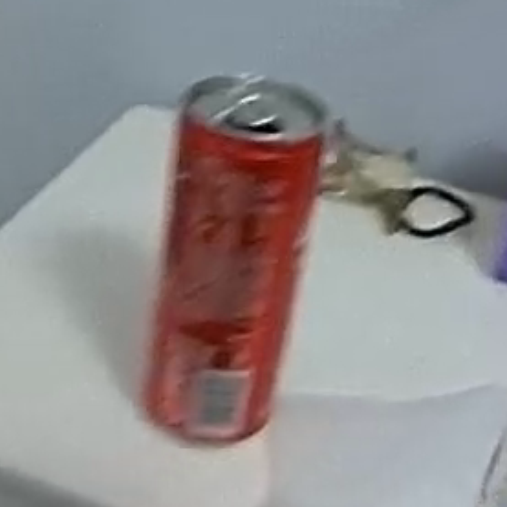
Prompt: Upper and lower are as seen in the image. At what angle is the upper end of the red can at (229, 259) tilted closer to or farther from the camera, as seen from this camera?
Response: Closer by 31°.

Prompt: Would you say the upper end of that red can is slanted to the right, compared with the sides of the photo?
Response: Yes.

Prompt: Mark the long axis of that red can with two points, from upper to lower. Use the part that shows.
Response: (266, 78) and (189, 439)

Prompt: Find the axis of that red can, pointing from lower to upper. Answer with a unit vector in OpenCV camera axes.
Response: [0.19, -0.85, -0.49]

